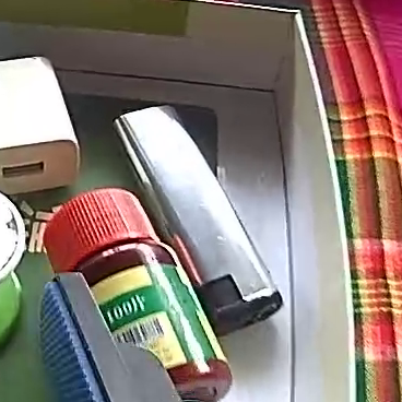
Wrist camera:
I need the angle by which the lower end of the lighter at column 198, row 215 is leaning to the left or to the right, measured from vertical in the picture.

right by 29 deg

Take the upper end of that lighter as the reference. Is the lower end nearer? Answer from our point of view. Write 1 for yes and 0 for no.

1

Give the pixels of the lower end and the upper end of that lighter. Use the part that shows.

column 256, row 325 and column 135, row 107

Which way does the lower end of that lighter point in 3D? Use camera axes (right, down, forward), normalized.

x=0.44, y=0.74, z=-0.50

